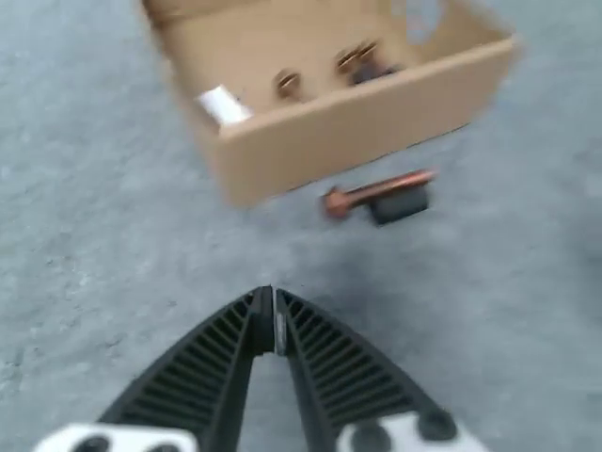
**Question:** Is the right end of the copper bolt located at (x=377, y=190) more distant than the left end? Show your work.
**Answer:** Ends: right (x=434, y=172); left (x=324, y=207)
Axis, left to right (right, down, forward): x=0.89, y=-0.29, z=0.35
Result: Yes

